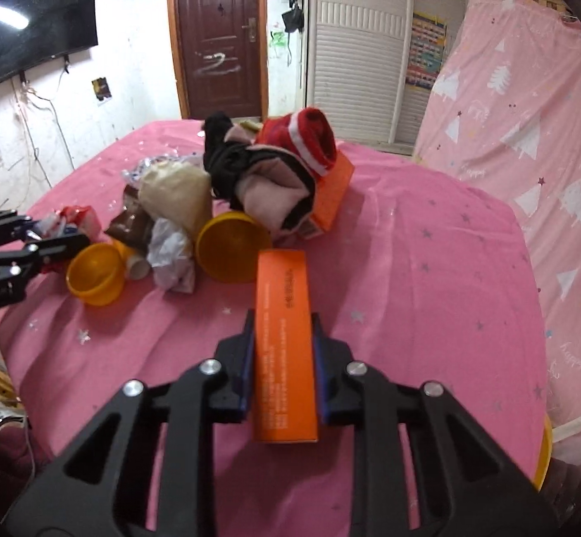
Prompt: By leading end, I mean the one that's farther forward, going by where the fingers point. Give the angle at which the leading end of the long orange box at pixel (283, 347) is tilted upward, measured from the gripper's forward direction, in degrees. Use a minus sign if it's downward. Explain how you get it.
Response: Ends: upper (281, 249); lower (286, 443)
Axis, lower to upper (right, down, forward): x=-0.04, y=-0.79, z=0.61
Fingers: x=-0.03, y=-0.28, z=0.96
Result: 35

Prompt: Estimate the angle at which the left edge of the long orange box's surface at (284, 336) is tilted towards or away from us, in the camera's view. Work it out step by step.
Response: Normal (right, down, forward): x=0.02, y=-0.61, z=-0.79
Result: 0 deg.

